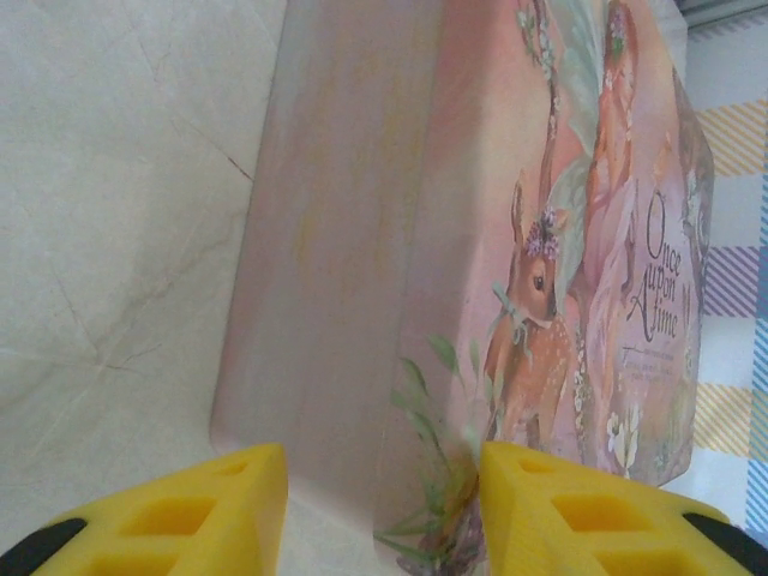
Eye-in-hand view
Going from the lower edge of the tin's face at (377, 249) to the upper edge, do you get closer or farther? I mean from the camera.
farther
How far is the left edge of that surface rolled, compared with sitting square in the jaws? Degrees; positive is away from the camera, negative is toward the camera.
42
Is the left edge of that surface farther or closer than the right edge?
farther
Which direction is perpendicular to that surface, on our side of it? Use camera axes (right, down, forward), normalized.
x=-0.66, y=-0.19, z=-0.73
